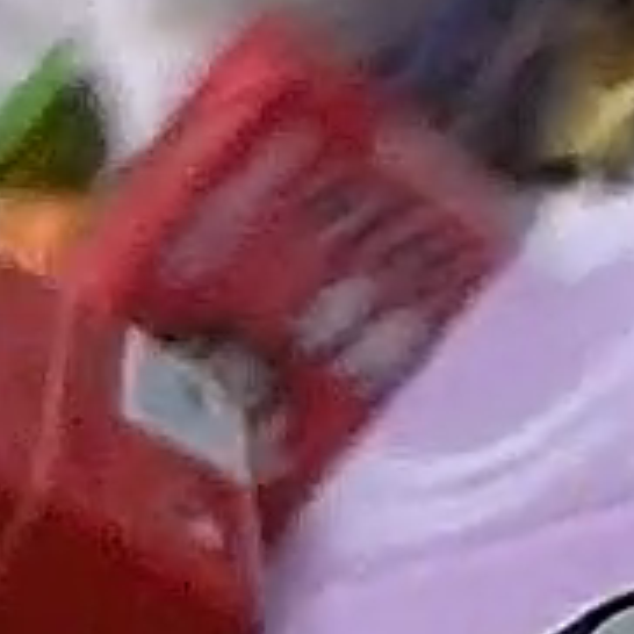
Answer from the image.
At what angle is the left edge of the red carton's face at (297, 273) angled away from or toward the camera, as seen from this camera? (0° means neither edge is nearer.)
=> Toward the camera by 5°.
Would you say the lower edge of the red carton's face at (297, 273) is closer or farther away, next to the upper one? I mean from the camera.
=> Farther away.
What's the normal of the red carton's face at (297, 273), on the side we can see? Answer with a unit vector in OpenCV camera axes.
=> [0.08, 0.47, -0.88]
